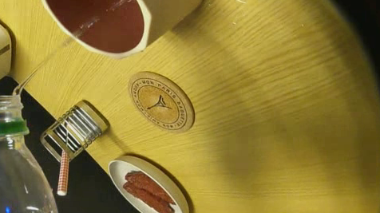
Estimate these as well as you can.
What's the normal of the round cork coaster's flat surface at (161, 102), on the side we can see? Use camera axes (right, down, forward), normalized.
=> (-0.52, 0.54, -0.66)
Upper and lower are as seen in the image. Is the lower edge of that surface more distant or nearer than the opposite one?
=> More distant
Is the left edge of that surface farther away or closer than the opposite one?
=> Farther away
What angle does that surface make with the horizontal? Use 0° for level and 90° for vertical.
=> 2°
